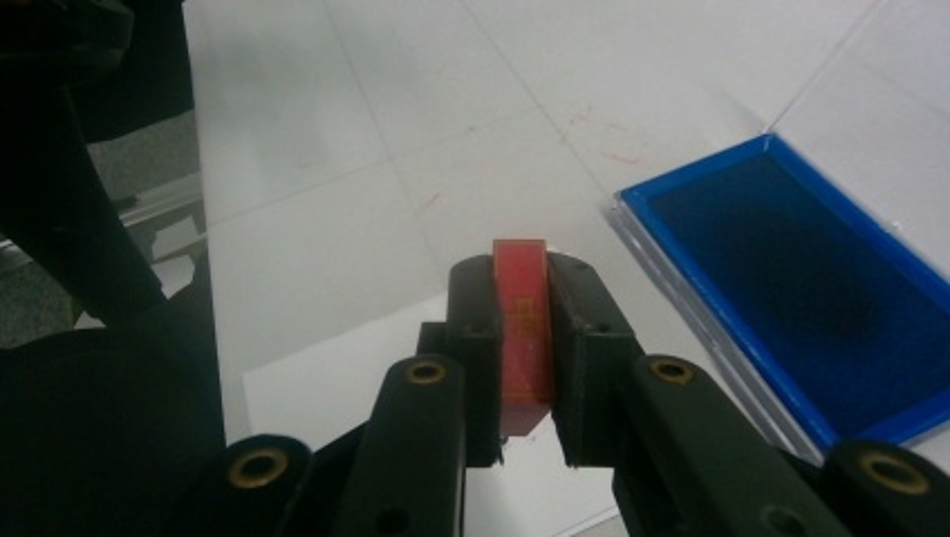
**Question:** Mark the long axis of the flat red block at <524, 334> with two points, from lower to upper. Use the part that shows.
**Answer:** <530, 435> and <519, 239>

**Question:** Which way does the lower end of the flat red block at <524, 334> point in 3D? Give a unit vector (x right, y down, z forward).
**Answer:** [0.00, 0.88, -0.47]

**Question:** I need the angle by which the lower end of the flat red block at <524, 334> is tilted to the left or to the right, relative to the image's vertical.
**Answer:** right by 3°

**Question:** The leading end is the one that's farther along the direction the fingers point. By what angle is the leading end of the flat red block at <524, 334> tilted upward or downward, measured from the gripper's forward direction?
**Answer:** up by 44°

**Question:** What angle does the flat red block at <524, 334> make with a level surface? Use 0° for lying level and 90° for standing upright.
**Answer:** 4°

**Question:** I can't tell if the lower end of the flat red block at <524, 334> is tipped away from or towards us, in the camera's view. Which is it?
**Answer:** towards

